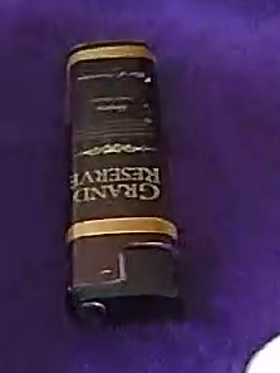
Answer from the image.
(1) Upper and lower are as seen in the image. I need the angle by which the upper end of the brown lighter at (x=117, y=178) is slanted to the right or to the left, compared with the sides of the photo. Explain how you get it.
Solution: Ends: upper (x=106, y=43); lower (x=127, y=314)
Result: To the left by 4°
